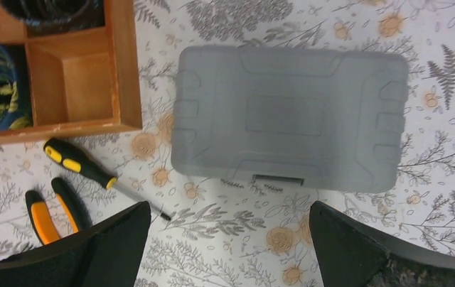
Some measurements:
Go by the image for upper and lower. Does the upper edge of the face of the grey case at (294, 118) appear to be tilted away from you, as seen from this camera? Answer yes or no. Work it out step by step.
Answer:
Normal (right, down, forward): x=-0.14, y=-0.07, z=-0.99
Result: yes
